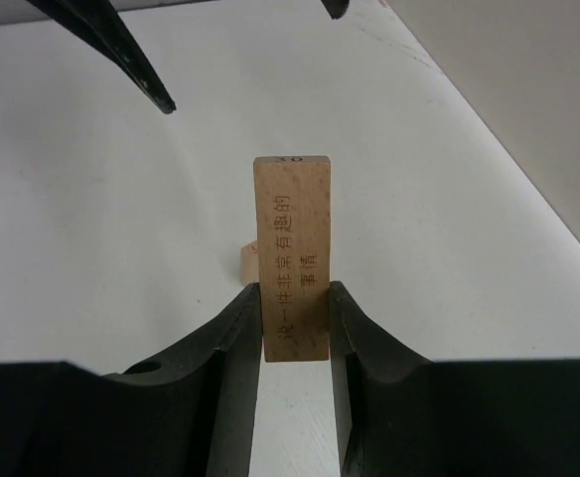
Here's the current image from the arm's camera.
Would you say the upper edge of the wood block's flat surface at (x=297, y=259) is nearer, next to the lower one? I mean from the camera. Yes
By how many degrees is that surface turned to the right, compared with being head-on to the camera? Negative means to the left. 1
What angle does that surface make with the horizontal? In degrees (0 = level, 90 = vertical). 47°
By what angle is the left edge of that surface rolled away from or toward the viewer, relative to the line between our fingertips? 3° toward
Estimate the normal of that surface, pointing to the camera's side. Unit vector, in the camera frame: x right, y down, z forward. (-0.01, 0.34, -0.94)
